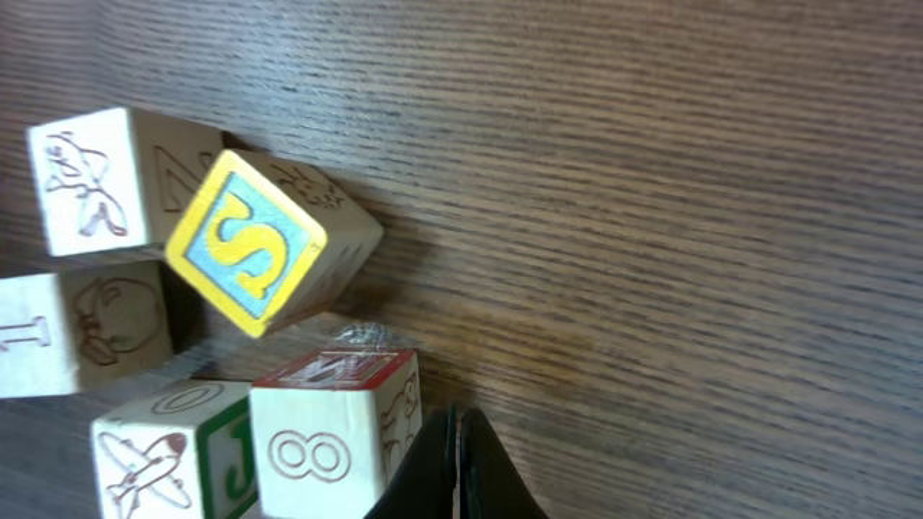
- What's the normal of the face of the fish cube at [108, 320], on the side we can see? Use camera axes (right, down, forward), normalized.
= (0.96, -0.10, -0.24)
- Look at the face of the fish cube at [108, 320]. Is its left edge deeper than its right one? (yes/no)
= no
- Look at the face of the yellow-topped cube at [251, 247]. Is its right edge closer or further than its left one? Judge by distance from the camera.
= closer
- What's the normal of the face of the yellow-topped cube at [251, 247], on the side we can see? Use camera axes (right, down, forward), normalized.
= (-0.21, 0.10, -0.97)
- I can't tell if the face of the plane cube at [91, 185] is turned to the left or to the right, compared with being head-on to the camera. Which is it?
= to the left
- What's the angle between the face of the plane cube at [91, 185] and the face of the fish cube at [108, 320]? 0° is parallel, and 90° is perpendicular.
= 89°
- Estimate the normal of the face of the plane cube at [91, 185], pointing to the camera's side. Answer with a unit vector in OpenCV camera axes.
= (-0.22, 0.10, -0.97)
